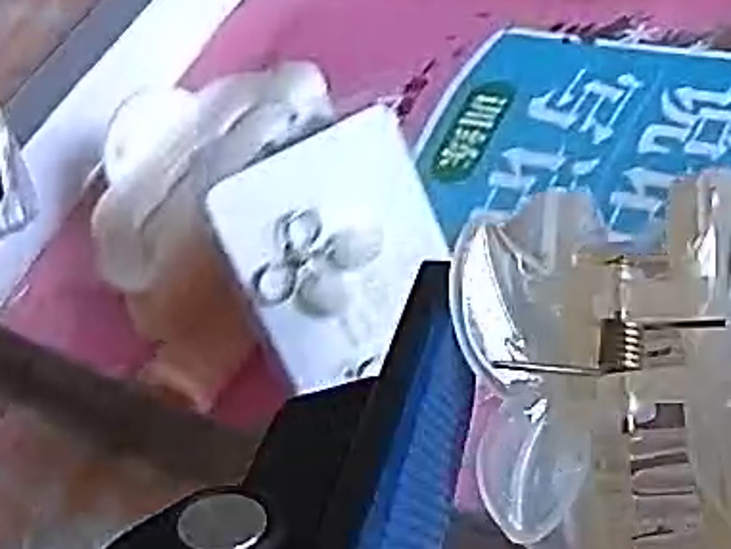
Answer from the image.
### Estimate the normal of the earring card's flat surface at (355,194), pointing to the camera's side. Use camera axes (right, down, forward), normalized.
[0.30, 0.26, -0.92]

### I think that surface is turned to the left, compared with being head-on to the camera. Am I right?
No.

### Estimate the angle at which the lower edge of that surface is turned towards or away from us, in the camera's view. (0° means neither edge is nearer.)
Away from us by 12 deg.

